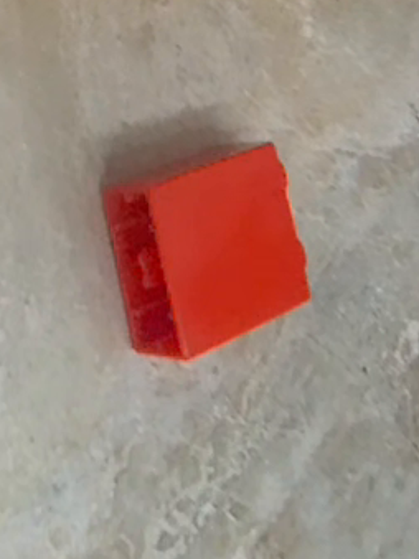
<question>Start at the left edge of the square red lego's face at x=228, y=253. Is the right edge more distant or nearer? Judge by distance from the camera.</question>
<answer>more distant</answer>
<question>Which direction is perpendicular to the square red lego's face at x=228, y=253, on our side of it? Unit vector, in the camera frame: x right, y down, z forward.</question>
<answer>x=0.69, y=0.01, z=-0.73</answer>
